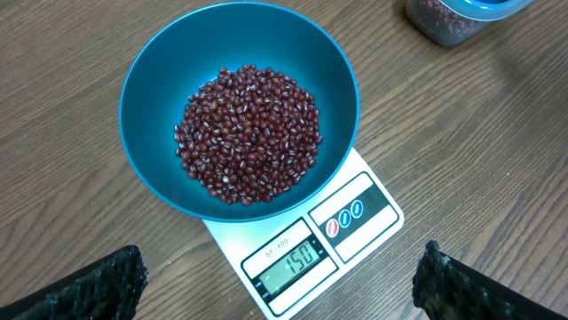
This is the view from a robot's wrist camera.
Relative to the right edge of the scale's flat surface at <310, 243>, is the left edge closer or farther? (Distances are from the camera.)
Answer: closer
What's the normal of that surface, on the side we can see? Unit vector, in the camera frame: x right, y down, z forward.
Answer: (0.07, -0.18, -0.98)
